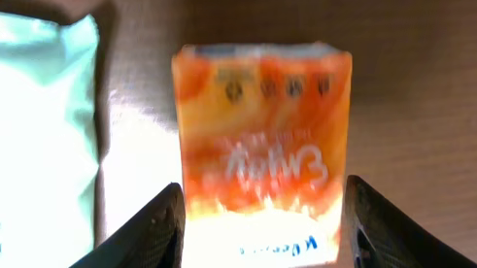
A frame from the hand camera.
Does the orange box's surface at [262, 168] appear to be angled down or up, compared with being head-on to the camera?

down

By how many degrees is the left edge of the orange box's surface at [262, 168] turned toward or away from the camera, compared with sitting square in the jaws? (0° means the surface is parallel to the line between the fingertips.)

toward by 6°

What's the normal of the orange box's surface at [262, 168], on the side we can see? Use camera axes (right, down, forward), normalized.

(0.03, 0.38, -0.92)

